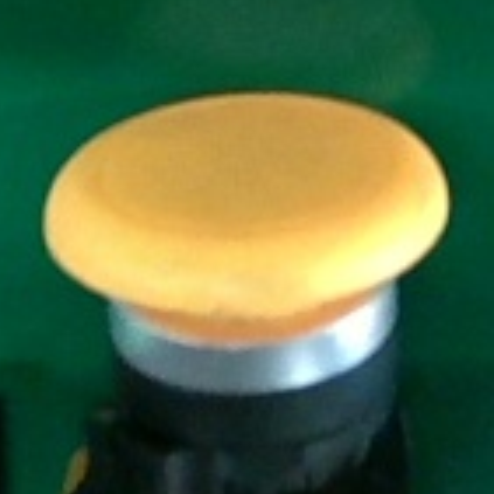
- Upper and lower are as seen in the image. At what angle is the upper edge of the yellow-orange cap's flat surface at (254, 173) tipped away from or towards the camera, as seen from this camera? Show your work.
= Normal (right, down, forward): [-0.03, -0.84, -0.54]
Result: away by 60 degrees
